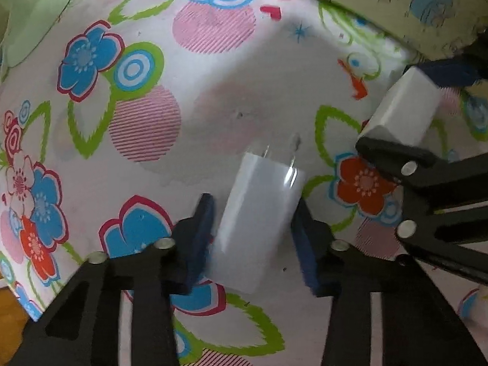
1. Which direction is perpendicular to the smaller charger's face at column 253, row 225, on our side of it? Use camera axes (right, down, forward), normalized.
(0.00, 0.08, -1.00)
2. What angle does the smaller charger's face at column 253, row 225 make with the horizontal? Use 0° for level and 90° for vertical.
7 degrees.
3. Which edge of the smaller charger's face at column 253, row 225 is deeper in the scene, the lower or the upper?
Lower.
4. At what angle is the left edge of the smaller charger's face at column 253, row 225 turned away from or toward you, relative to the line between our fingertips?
Toward by 1 degree.
